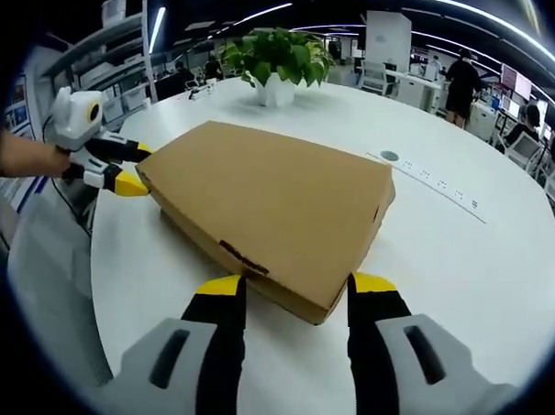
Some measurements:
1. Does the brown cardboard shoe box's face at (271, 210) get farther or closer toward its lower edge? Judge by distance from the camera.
Closer.
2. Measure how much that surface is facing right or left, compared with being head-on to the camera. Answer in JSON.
{"direction": "left", "degrees": 9}
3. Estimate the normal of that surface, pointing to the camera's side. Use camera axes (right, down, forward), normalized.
x=-0.10, y=-0.69, z=-0.72
